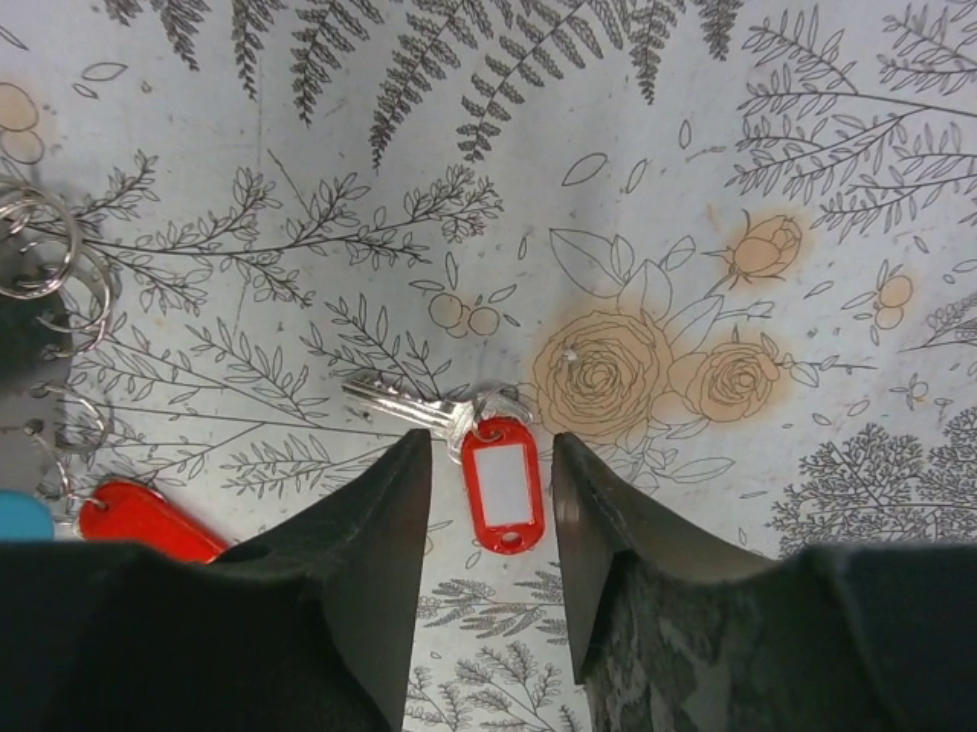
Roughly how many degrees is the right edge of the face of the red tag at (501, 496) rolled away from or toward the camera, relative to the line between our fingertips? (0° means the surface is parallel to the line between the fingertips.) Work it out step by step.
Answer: Normal (right, down, forward): (0.09, 0.43, -0.90)
Line between the fingertips: (1.00, 0.00, -0.02)
Result: 6 deg away
